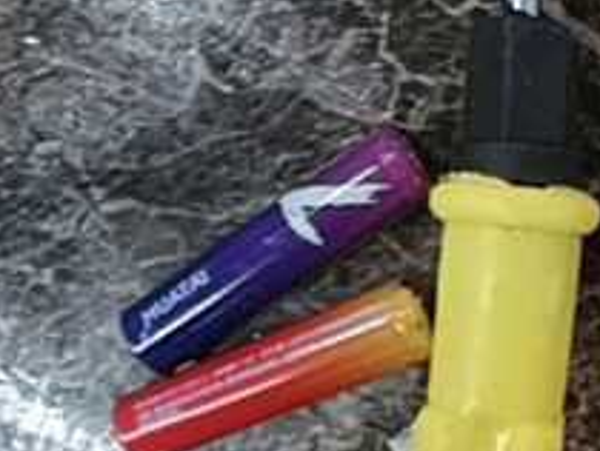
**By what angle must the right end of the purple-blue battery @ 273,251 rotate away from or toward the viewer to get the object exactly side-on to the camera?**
turn it 16° away from the viewer

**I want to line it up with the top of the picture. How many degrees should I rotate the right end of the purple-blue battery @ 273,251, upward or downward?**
turn it 36° down

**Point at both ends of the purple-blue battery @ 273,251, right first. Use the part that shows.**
413,151 and 134,354

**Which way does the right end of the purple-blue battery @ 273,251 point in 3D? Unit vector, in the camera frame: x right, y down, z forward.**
x=0.78, y=-0.58, z=-0.23

